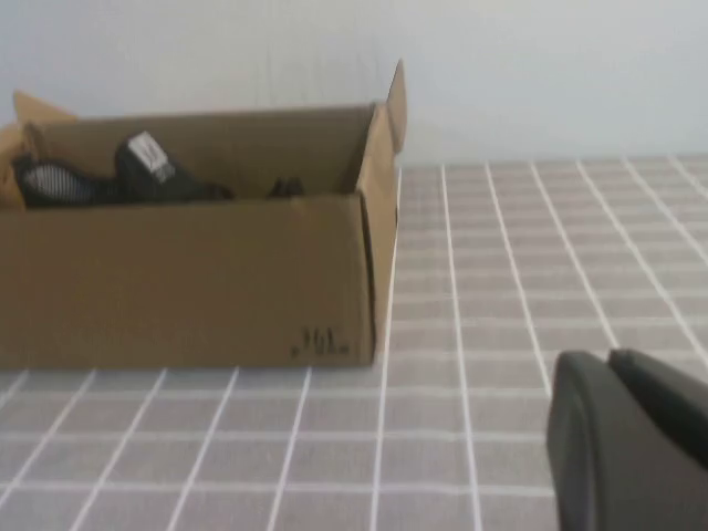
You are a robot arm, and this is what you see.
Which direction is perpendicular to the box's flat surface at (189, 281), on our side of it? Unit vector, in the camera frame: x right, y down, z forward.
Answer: (-0.08, 0.53, -0.85)
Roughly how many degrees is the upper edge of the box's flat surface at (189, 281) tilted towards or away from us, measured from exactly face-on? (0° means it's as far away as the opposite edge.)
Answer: Towards by 35°
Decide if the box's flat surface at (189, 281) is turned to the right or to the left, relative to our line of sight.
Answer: Left
